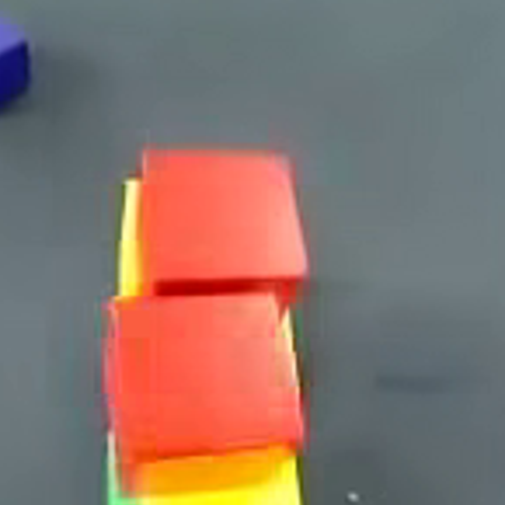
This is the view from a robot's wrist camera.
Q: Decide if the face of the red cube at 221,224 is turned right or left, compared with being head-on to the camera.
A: Right.
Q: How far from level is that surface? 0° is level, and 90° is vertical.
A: 1°.
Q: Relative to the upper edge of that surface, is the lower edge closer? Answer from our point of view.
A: Yes.
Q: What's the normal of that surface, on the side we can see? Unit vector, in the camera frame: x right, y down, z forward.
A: x=0.18, y=-0.54, z=-0.82
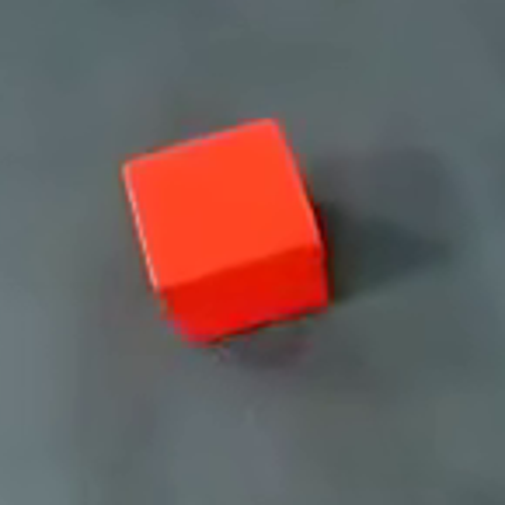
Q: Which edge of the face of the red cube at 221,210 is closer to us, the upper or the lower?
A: The lower edge.
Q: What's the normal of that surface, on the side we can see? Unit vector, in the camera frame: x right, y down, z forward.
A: x=-0.14, y=-0.44, z=-0.88
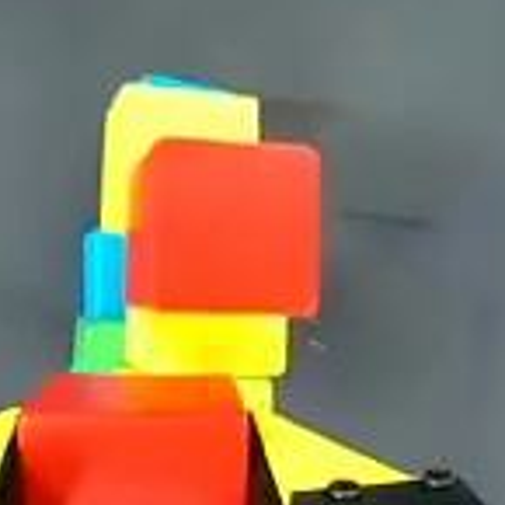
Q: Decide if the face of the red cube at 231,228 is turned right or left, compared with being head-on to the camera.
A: Right.
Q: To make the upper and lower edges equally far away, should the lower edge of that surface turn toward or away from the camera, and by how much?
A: Turn it away from the camera by 6°.
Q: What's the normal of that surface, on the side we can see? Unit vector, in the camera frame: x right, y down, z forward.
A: x=0.27, y=-0.06, z=-0.96
